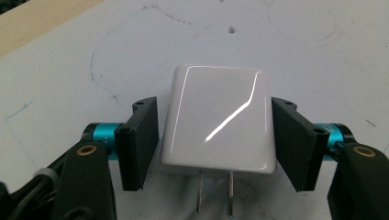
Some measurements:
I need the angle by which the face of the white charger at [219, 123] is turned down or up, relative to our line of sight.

20 degrees up.

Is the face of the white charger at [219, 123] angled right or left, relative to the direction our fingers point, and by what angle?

1 degree right.

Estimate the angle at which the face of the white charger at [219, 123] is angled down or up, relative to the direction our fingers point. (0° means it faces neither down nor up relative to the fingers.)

42 degrees up.

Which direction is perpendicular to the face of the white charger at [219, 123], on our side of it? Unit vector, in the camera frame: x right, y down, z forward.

x=0.01, y=-0.40, z=-0.92

